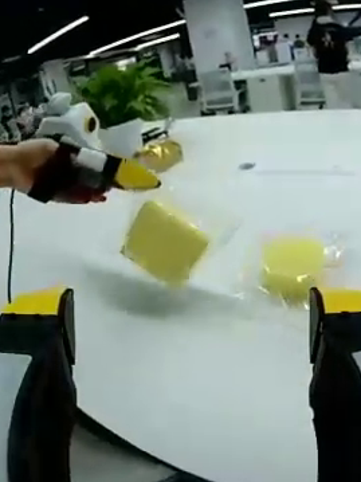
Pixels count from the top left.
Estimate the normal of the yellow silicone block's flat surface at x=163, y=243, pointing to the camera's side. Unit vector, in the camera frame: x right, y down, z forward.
[-0.20, 0.36, -0.91]

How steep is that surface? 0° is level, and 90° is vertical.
74 degrees.

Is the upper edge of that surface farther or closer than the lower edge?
Closer.

